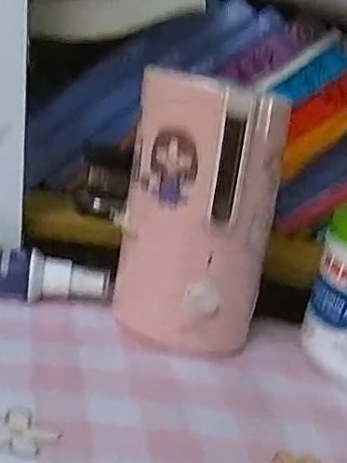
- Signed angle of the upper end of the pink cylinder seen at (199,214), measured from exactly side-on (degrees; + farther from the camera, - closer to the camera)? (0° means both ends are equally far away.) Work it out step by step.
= Ends: upper (218,80); lower (175,350)
Axis, lower to upper (right, down, forward): [0.18, -0.95, -0.27]
Result: -14
